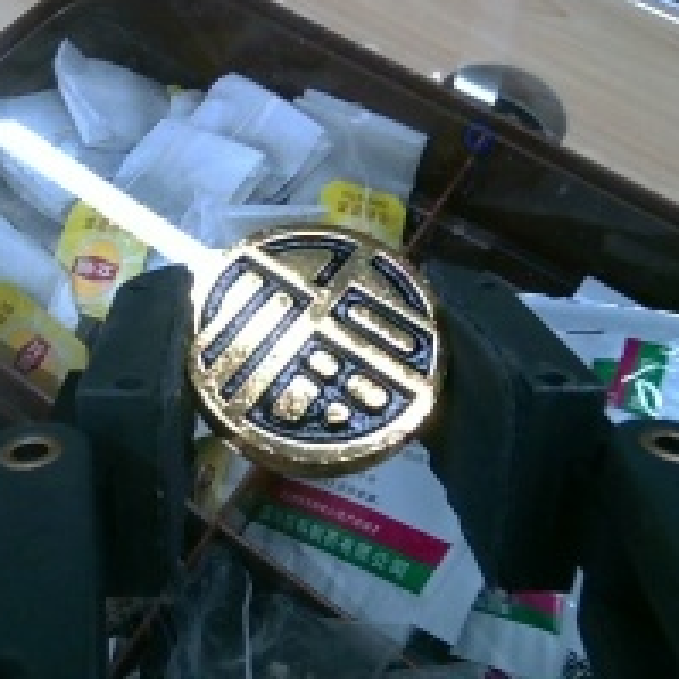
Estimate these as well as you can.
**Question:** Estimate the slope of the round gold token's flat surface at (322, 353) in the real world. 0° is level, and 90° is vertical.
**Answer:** 6 deg

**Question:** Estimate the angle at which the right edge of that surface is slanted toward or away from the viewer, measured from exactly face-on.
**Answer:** away by 2 deg

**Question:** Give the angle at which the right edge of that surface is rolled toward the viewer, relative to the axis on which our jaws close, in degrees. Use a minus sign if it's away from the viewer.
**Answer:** 4

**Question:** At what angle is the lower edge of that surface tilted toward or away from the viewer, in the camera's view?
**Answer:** toward by 27 deg

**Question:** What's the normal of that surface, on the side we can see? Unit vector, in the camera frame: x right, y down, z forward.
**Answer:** [0.05, -0.46, -0.89]

